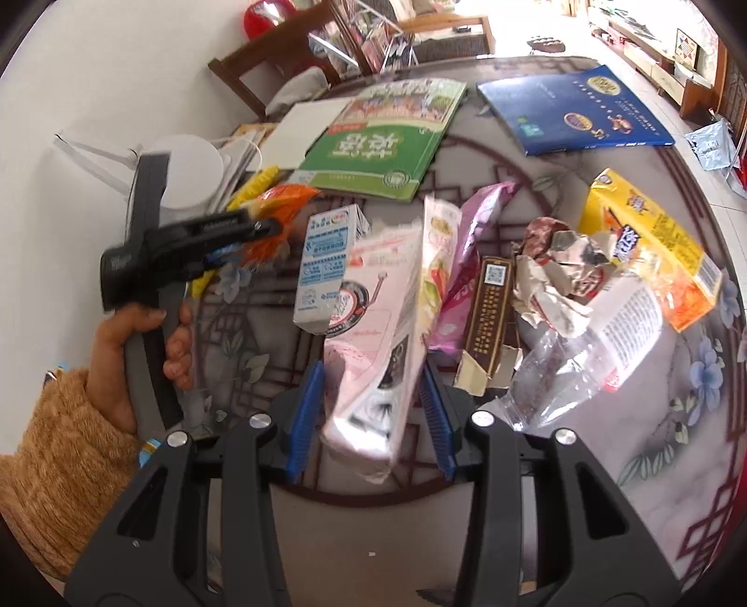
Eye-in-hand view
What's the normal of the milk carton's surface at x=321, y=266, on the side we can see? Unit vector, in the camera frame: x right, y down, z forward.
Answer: [-0.38, -0.37, -0.85]
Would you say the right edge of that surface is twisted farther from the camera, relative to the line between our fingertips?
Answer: no
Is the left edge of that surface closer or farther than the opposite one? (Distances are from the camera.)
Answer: farther
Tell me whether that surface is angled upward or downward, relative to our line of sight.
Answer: up
